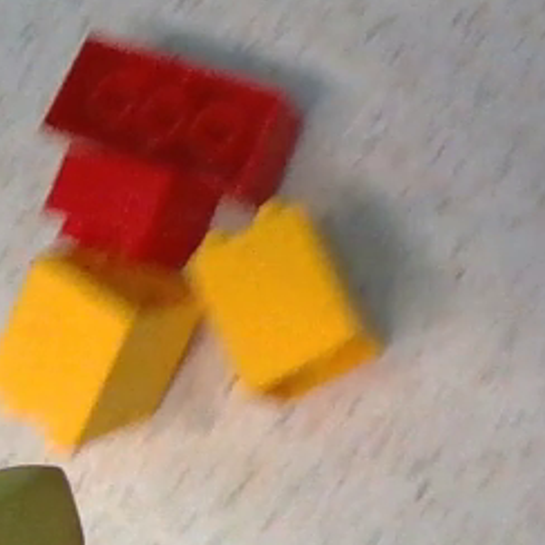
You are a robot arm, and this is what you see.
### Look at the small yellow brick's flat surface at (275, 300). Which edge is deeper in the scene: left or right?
left

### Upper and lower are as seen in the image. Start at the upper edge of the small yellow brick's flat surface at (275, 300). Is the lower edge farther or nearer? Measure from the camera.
nearer

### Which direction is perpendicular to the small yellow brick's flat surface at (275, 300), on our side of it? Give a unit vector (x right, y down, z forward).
[-0.32, -0.21, -0.92]

